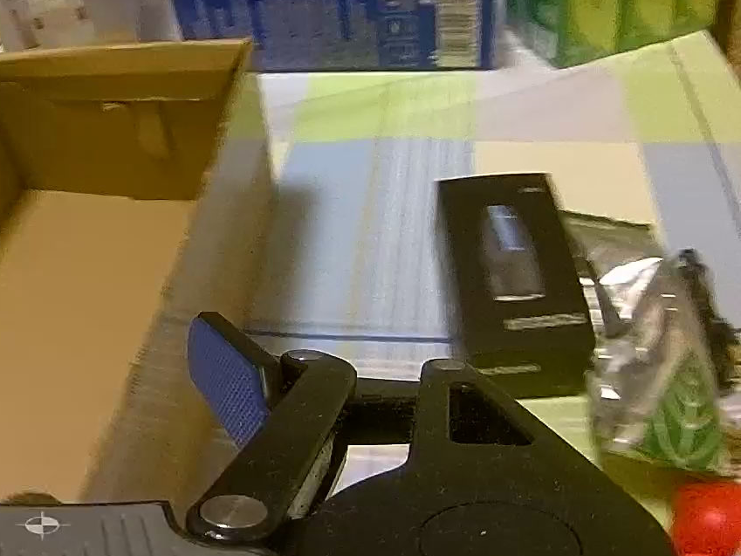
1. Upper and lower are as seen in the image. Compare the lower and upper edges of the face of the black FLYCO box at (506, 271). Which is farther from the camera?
upper
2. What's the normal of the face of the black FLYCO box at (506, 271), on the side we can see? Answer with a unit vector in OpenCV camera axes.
[0.02, -0.63, -0.78]
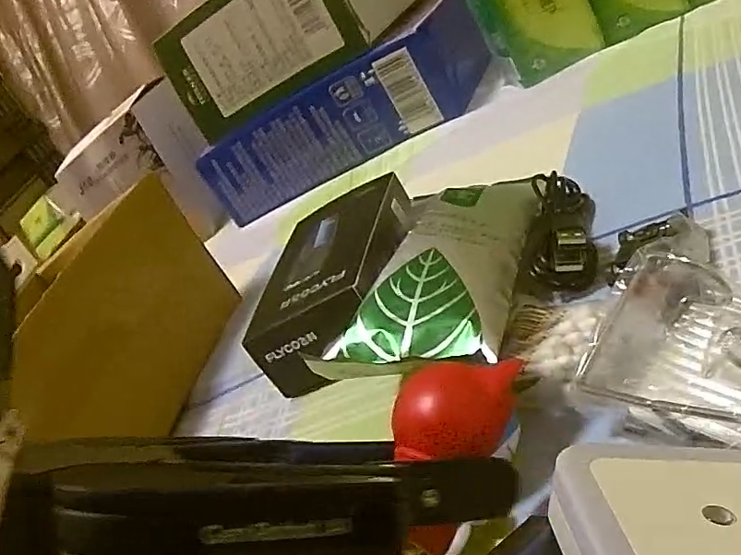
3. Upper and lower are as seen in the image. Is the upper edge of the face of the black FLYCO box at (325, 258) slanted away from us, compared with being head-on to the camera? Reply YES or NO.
YES
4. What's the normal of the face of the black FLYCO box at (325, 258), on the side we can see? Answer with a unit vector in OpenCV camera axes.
[-0.54, -0.73, -0.41]
